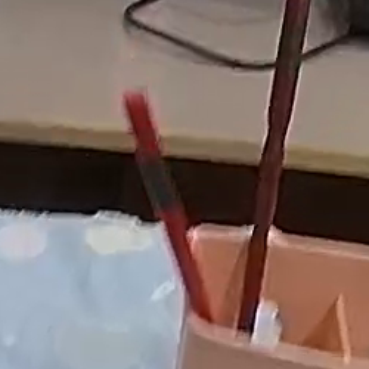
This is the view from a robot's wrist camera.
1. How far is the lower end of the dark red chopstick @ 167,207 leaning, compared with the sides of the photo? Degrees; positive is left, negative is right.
-19
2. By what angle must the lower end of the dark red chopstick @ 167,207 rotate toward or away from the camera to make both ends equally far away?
Turn it 28° toward the camera
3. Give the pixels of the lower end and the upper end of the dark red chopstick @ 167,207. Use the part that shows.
206,322 and 129,92
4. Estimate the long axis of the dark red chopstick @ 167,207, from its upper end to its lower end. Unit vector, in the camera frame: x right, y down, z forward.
(0.27, 0.85, 0.45)
